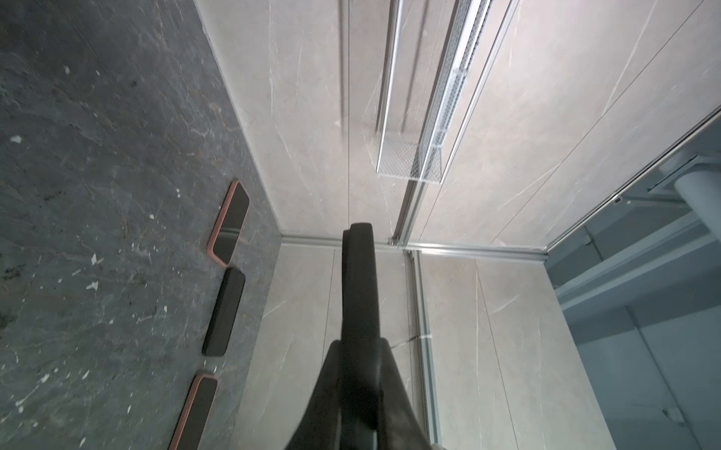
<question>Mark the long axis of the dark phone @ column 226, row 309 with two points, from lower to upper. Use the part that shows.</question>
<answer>column 212, row 356 and column 238, row 268</answer>
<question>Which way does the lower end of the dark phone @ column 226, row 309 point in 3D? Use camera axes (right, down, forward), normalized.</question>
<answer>(-0.08, 0.91, -0.42)</answer>
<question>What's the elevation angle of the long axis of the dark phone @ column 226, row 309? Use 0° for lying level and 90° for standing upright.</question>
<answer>1°</answer>
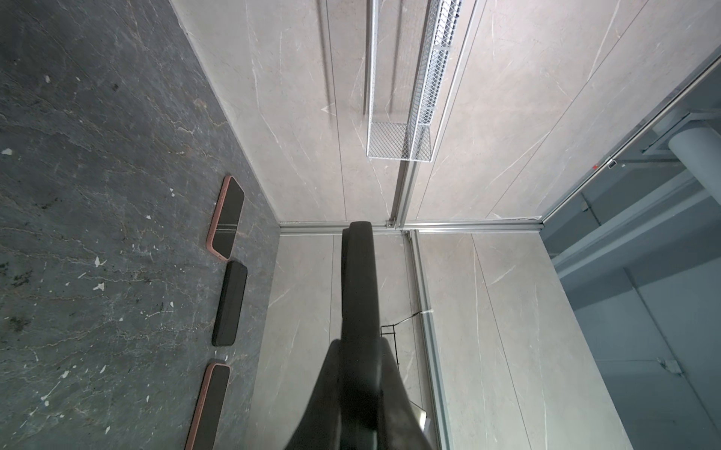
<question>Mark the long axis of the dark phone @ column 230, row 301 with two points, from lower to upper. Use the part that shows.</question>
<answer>column 223, row 346 and column 237, row 261</answer>
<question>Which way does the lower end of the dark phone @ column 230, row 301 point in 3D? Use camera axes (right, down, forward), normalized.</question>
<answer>(0.00, 0.94, -0.33)</answer>
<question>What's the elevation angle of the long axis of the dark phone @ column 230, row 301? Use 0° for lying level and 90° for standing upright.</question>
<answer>1°</answer>
